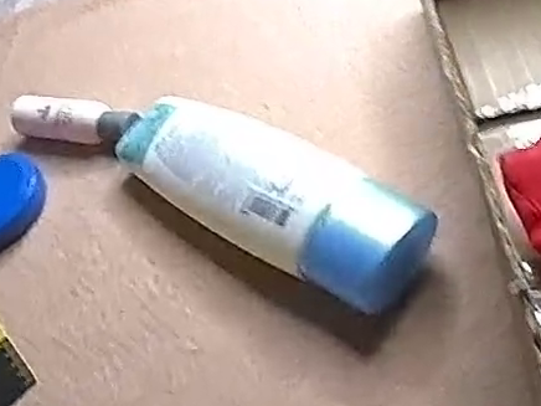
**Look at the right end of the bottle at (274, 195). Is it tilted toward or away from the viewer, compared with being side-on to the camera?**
toward the viewer

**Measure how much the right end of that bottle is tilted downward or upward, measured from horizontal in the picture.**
downward by 28 deg

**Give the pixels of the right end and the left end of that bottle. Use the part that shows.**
(418, 273) and (129, 120)

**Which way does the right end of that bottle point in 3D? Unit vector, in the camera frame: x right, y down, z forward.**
(0.70, 0.38, -0.61)

